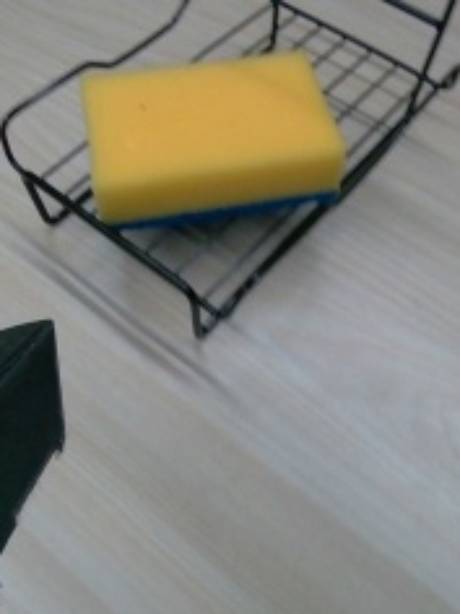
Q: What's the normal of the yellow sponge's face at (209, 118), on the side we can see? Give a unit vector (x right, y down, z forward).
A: x=0.01, y=-0.45, z=-0.89
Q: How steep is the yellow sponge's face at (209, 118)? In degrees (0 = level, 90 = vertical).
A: 2°
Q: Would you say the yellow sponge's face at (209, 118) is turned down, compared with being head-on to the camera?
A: Nope
